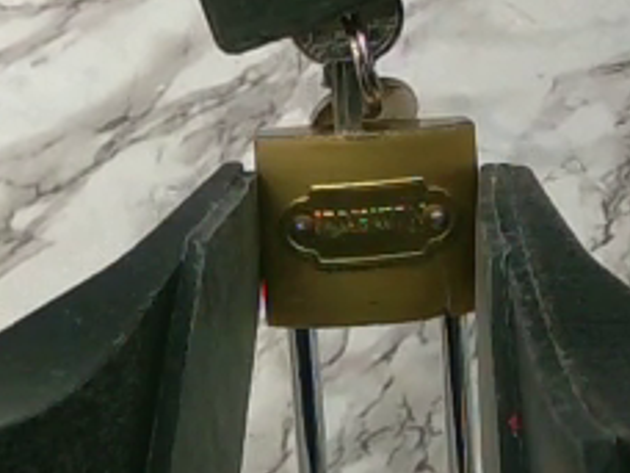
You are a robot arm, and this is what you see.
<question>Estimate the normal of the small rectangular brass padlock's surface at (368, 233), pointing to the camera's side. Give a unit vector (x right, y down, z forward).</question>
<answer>x=-0.04, y=0.18, z=-0.98</answer>
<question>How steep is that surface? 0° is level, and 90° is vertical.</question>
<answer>52 degrees</answer>
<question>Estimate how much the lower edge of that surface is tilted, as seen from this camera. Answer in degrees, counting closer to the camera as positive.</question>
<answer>-10</answer>
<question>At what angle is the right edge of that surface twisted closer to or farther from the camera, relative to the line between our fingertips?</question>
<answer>farther by 3 degrees</answer>
